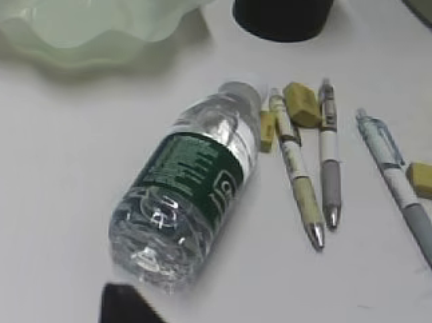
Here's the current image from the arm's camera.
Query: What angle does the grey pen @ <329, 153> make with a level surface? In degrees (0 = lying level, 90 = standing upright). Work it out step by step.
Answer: Ends: upper <327, 79>; lower <332, 228>
Axis, lower to upper (right, down, forward): x=0.08, y=-0.71, z=0.70
Up: x=0.20, y=-0.67, z=-0.71
Result: 1 deg
